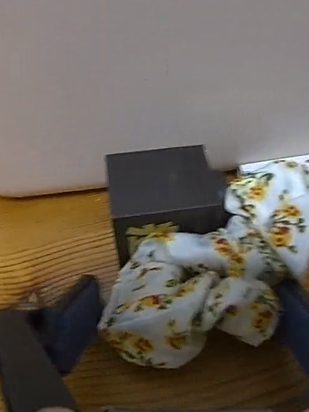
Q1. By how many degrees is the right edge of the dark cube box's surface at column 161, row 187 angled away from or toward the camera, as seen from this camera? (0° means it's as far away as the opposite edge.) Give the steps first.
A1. Normal (right, down, forward): (-0.05, -0.63, -0.78)
Result: 3 degrees toward

